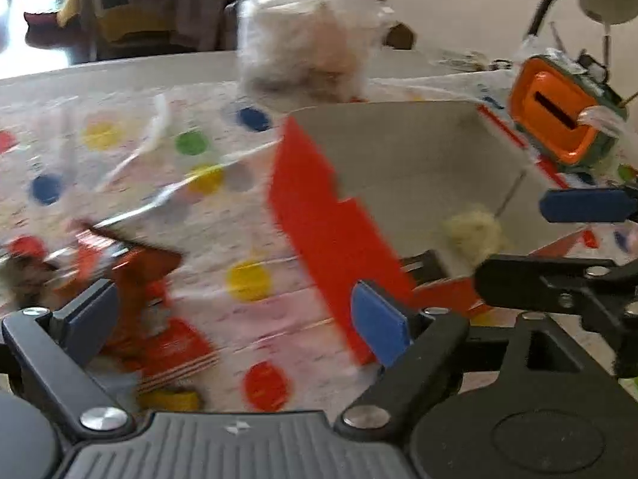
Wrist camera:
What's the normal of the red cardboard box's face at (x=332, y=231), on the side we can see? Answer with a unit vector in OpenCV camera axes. (-0.86, 0.18, -0.48)
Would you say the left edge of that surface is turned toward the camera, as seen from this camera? no
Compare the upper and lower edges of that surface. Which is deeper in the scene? the lower edge
